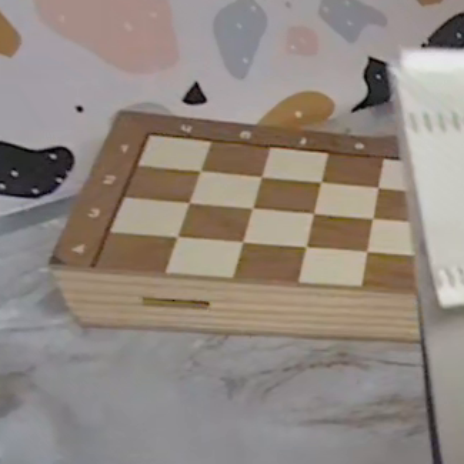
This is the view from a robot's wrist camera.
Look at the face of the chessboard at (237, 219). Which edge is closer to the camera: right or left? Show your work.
Normal (right, down, forward): x=-0.19, y=-0.79, z=-0.58
Result: Right
